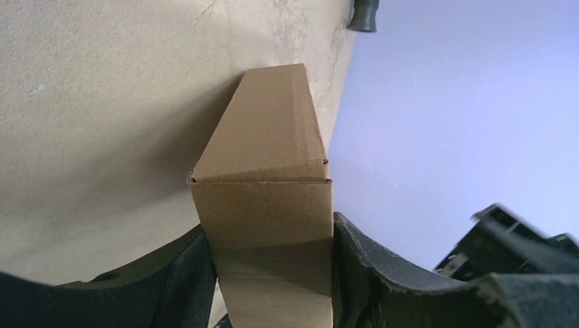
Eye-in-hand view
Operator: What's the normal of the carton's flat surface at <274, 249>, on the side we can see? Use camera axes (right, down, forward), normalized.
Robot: x=-0.02, y=0.48, z=-0.88
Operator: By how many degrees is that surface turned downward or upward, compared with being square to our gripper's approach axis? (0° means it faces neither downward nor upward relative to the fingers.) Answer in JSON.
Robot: {"direction": "up", "degrees": 19}
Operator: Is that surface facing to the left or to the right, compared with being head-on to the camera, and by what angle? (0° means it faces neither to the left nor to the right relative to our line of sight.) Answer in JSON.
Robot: {"direction": "left", "degrees": 4}
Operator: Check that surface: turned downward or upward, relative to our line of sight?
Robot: down
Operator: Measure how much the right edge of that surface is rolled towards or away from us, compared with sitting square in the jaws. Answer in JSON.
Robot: {"direction": "towards", "degrees": 1}
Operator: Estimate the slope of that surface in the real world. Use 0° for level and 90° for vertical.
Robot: 67°
